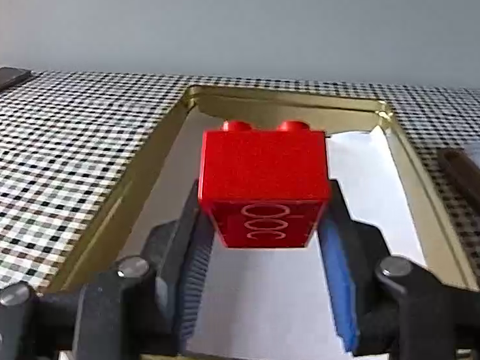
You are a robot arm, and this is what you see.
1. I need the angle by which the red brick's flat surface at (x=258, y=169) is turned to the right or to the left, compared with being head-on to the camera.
4 degrees right.
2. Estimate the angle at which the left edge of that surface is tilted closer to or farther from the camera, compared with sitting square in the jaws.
4 degrees closer.
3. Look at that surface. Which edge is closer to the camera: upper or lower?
Lower.
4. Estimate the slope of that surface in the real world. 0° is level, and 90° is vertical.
42 degrees.
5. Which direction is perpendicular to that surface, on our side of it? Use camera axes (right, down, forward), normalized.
[0.02, -0.26, -0.97]
